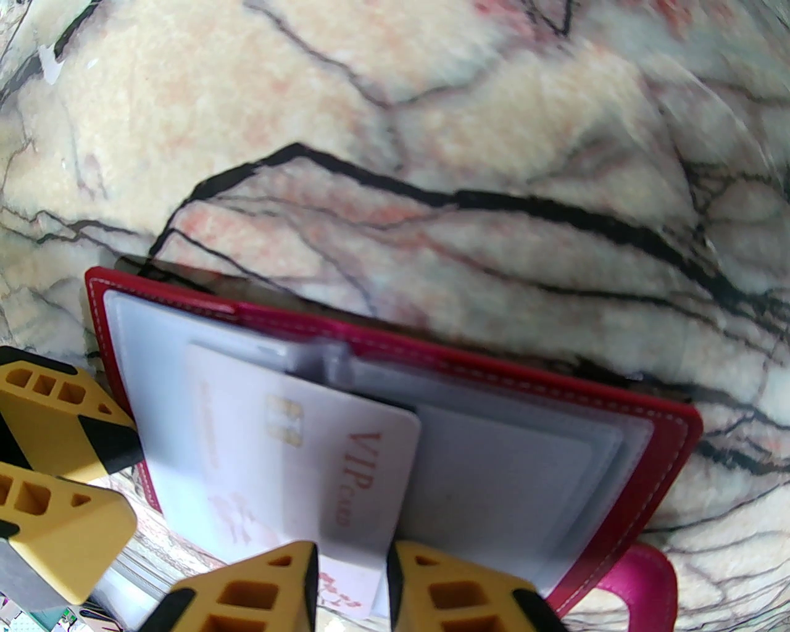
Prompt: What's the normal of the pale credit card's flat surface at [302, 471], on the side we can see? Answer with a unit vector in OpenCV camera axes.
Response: (-0.29, 0.33, -0.90)

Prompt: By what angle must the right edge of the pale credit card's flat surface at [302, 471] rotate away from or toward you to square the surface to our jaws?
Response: Turn it away from me by 22 degrees

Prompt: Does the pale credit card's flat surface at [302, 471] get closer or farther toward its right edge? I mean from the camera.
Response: Closer

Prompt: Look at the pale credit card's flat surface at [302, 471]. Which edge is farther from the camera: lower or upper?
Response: Lower

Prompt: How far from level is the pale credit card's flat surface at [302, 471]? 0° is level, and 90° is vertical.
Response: 1 degree

